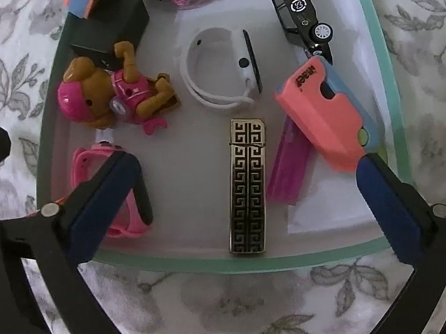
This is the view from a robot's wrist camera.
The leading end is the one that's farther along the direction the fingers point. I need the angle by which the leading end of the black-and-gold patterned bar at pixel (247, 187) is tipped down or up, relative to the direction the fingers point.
up by 53 deg
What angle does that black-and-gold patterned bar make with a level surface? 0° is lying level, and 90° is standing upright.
1 deg
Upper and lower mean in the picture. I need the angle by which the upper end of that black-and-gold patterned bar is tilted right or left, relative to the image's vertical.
right by 2 deg
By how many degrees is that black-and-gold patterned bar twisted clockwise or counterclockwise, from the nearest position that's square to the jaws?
clockwise by 2 deg
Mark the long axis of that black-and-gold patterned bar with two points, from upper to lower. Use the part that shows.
(249, 118) and (245, 255)
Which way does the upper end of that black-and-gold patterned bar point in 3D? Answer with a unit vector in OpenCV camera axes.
(0.05, -1.00, 0.04)
